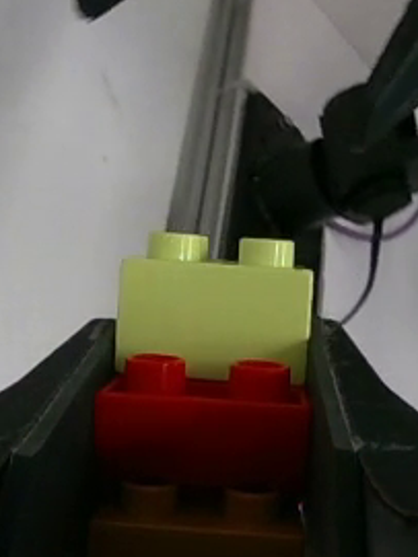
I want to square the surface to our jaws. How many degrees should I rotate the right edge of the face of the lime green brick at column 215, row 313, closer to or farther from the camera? turn it 1° farther from the camera
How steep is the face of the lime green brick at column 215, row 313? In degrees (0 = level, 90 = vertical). 55°
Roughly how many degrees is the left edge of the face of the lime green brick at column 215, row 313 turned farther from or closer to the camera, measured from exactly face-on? 2° farther
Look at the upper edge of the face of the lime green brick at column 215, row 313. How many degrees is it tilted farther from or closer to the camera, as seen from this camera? 0°
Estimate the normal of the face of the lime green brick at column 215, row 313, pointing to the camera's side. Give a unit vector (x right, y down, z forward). (-0.04, -0.04, -1.00)
